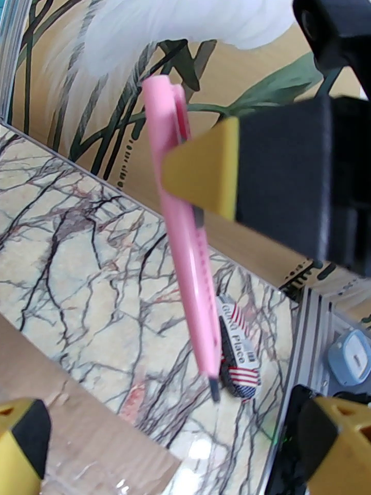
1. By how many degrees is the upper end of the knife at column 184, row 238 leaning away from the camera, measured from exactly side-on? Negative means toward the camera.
-9
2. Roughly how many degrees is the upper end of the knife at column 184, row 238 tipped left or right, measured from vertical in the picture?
12° left
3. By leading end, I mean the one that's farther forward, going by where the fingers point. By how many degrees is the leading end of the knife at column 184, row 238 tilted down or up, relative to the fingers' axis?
71° up
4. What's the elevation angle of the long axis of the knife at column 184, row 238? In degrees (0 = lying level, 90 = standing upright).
35°
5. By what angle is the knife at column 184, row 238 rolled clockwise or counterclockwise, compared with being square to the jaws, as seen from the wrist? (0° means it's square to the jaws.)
13° counterclockwise
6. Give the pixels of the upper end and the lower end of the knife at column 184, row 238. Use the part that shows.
column 150, row 76 and column 217, row 401
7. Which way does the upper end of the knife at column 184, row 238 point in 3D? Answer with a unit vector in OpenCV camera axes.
x=-0.20, y=-0.97, z=-0.15
